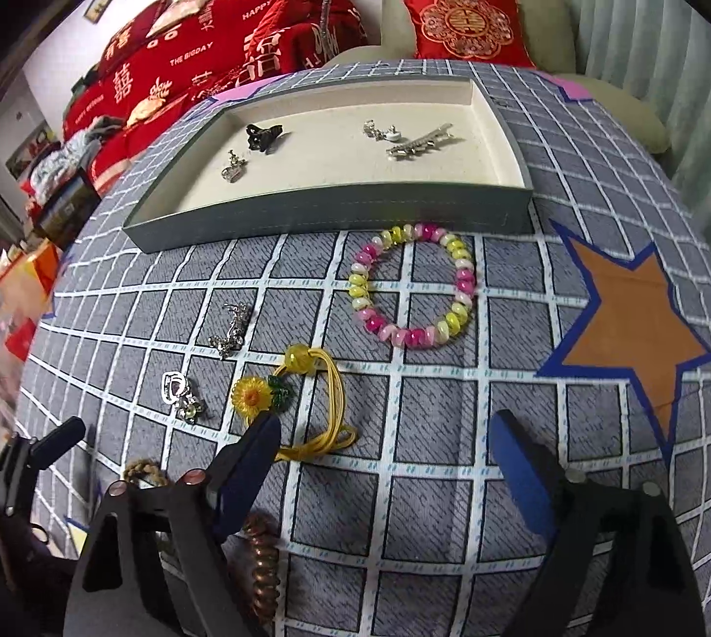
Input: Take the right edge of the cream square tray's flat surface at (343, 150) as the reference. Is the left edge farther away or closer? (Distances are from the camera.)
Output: farther away
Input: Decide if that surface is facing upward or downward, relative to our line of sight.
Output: up
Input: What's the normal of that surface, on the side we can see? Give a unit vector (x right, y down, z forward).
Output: (-0.16, -0.46, -0.87)
